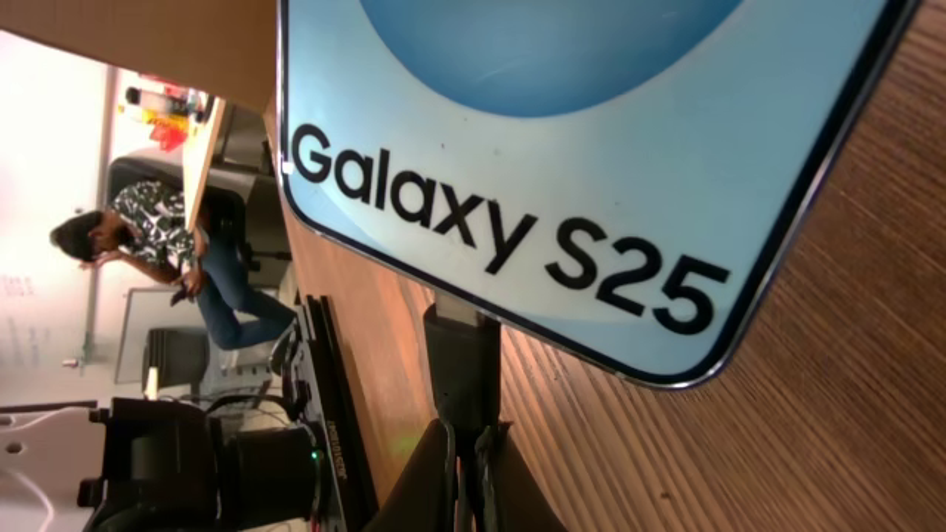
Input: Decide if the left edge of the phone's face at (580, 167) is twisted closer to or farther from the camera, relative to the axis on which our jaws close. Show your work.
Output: Normal (right, down, forward): [-0.48, 0.28, -0.83]
Line between the fingertips: [1.00, 0.01, 0.00]
Result: Farther from the camera
